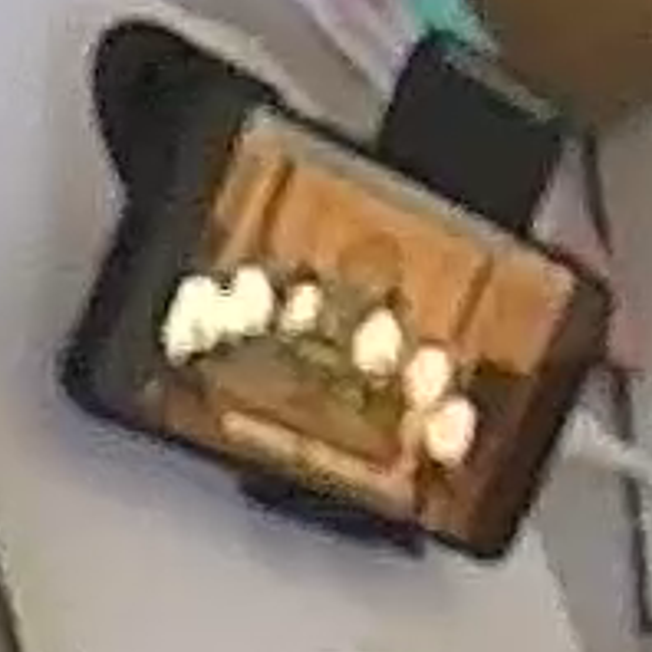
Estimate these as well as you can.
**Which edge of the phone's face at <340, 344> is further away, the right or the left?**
Right.

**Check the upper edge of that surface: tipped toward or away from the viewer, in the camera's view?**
Toward.

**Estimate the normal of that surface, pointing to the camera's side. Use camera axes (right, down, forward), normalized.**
x=0.61, y=0.38, z=-0.70

